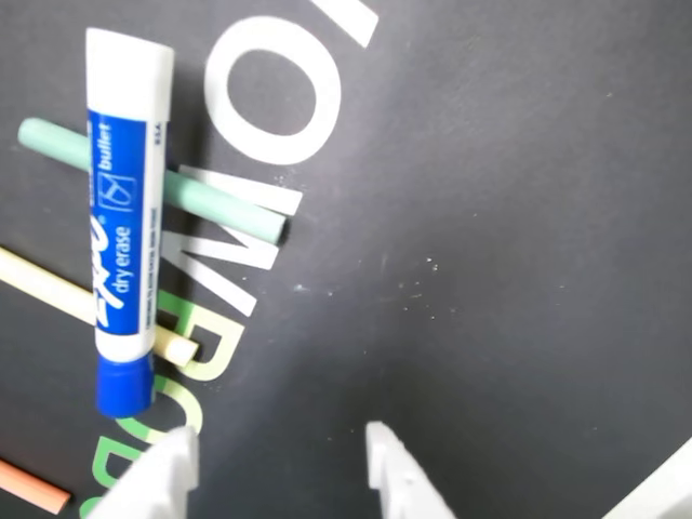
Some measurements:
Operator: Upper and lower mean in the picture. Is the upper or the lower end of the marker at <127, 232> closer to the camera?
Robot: the upper end
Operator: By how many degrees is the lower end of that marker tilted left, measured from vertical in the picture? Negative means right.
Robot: 2
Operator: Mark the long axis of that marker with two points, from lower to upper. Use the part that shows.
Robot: <123, 417> and <133, 37>
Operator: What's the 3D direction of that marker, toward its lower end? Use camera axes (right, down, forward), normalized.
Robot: [-0.25, 0.89, 0.39]
